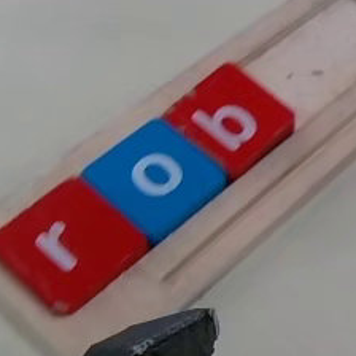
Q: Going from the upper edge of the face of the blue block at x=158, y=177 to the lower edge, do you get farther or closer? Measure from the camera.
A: Closer.
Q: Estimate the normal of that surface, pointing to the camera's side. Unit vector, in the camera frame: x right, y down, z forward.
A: (-0.05, -0.49, -0.87)
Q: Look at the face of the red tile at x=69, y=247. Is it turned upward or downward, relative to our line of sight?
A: Up.
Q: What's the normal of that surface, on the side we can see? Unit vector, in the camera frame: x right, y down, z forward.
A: (-0.09, -0.49, -0.87)
